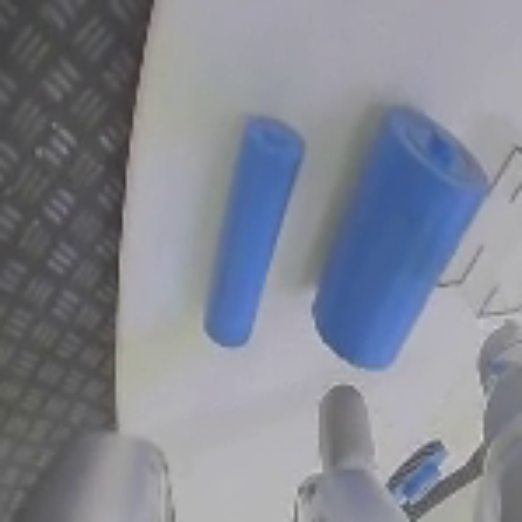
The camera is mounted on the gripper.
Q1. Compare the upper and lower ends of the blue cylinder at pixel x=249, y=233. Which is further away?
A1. lower

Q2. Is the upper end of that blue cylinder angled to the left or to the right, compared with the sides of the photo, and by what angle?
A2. right by 14 degrees

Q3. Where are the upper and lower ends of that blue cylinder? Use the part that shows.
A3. x=279, y=122 and x=225, y=345

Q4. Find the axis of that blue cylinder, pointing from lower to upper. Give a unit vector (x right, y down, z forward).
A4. [0.24, -0.79, -0.57]

